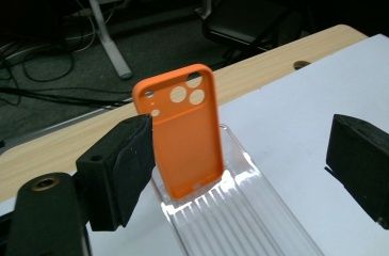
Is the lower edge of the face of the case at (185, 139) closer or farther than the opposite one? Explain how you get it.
Normal (right, down, forward): x=0.41, y=0.47, z=-0.78
Result: farther
